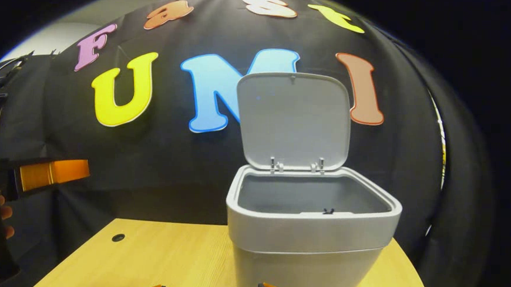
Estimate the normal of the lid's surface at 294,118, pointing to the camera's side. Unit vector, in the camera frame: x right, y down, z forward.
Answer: (-0.07, 0.18, -0.98)
